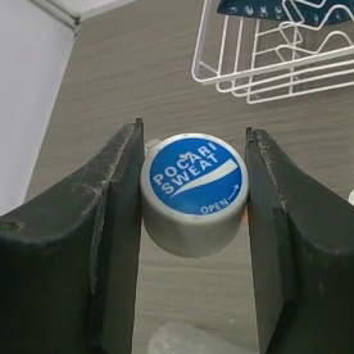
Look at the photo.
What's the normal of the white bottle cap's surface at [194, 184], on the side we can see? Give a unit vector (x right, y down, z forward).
x=0.08, y=-0.58, z=-0.81

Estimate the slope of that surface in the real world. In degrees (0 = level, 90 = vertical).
45 degrees

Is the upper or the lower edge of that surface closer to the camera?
lower

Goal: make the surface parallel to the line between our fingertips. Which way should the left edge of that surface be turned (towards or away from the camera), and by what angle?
turn it away from the camera by 7 degrees

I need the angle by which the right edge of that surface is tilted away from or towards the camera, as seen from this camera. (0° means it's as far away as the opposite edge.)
away by 7 degrees

